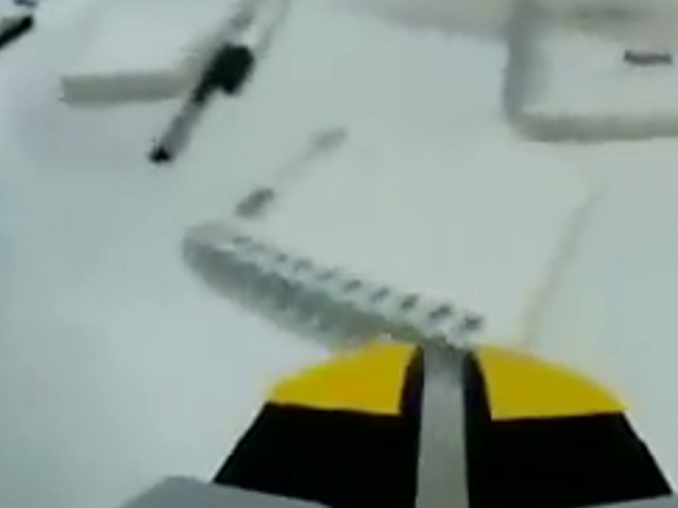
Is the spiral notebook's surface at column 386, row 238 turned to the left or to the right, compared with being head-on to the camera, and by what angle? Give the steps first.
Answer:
Normal (right, down, forward): (-0.09, -0.78, -0.62)
Result: To the left by 5 degrees
